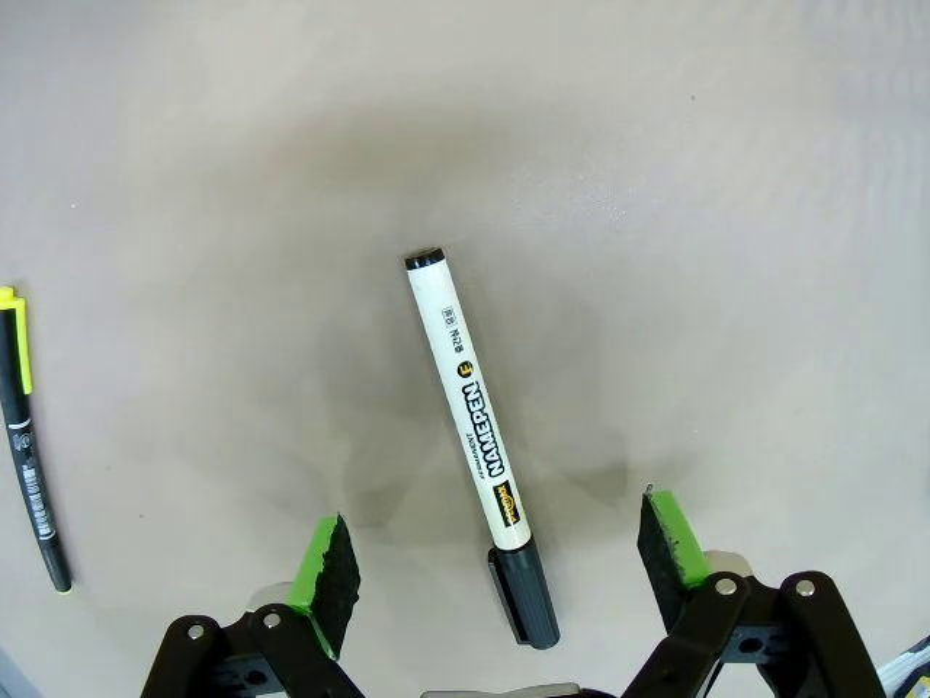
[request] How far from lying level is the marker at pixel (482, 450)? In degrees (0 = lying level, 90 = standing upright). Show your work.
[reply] Ends: upper (425, 250); lower (541, 649)
Axis, lower to upper (right, down, forward): (-0.27, -0.94, -0.23)
Up: (0.03, 0.31, -0.95)
Result: 4°.
